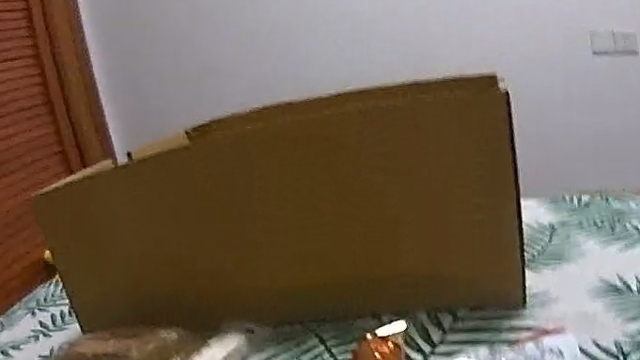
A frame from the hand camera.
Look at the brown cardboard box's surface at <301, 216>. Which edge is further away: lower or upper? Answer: Lower
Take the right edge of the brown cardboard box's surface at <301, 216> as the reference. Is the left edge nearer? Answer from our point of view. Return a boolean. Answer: False
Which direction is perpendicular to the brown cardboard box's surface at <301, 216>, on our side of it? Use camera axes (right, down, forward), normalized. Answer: (-0.25, 0.26, -0.93)
